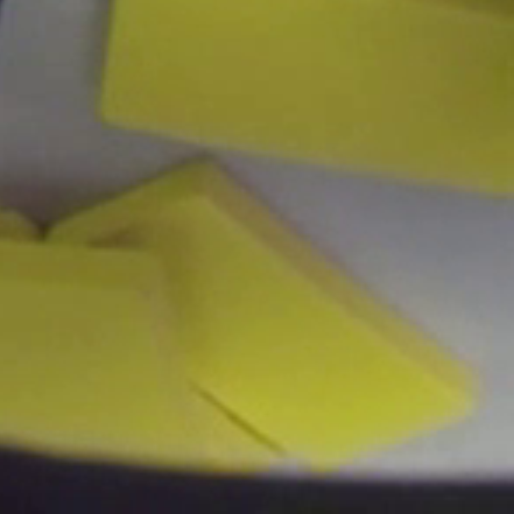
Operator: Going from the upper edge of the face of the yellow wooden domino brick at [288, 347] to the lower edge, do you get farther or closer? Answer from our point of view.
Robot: farther
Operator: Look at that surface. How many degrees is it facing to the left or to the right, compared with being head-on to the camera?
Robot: left by 6°
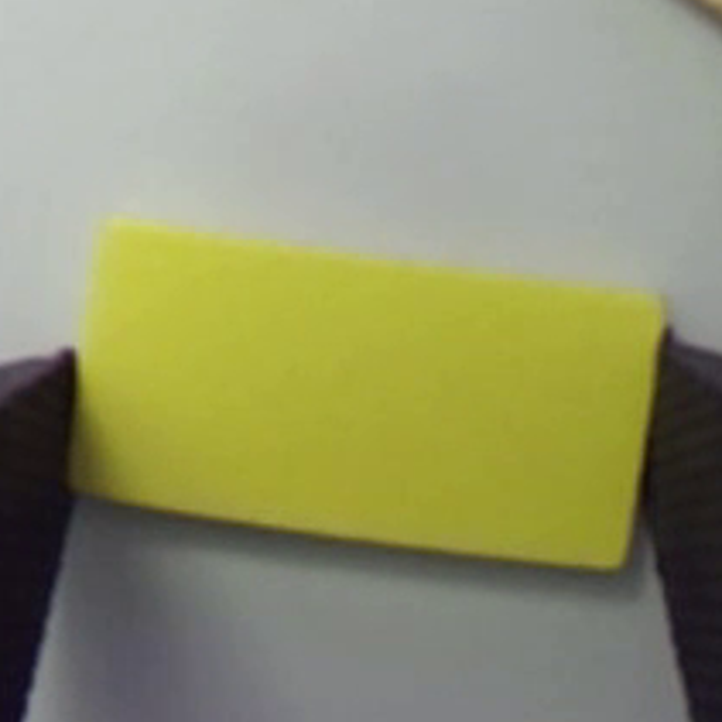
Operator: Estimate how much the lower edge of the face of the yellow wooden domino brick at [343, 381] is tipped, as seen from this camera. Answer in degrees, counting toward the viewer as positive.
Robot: -4
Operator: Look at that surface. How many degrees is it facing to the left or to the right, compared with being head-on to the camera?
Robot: left by 4°
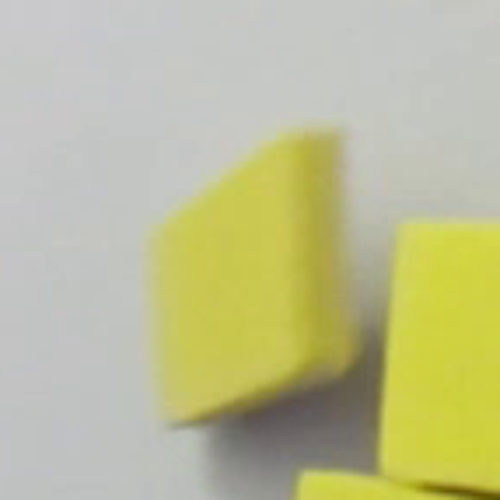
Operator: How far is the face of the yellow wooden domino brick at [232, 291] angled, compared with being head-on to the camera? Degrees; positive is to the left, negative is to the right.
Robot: 60
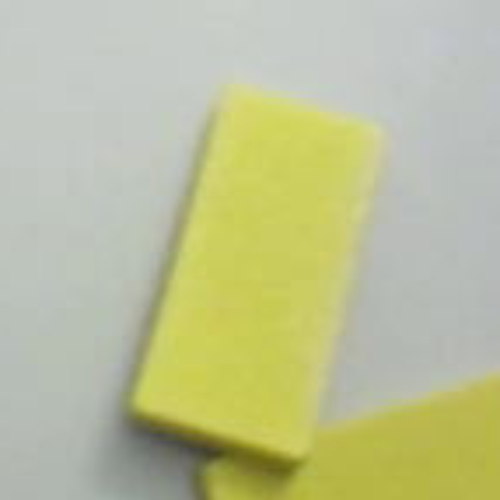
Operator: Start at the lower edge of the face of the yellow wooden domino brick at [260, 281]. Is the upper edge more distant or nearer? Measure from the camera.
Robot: more distant
